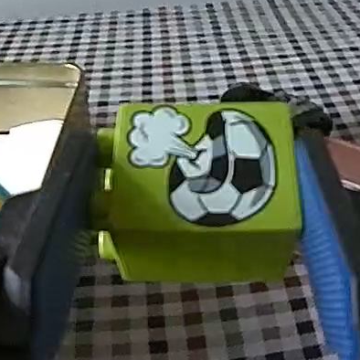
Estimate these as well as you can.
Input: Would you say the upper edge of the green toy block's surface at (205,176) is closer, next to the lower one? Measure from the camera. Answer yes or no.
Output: No
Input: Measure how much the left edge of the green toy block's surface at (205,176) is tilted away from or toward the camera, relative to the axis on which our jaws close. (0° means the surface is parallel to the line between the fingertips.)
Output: Away from the camera by 1°
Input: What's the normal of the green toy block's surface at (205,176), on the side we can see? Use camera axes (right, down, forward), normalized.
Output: x=-0.02, y=-0.40, z=-0.92
